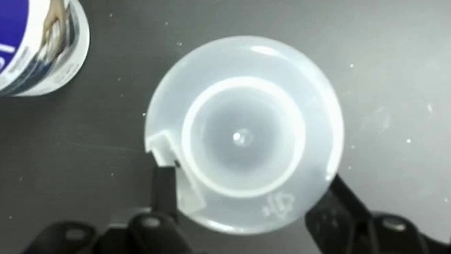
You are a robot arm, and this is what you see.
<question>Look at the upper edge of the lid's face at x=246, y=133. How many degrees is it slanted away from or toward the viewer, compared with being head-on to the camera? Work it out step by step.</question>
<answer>Normal (right, down, forward): (-0.16, -0.12, -0.98)
Result: 6 deg away.</answer>
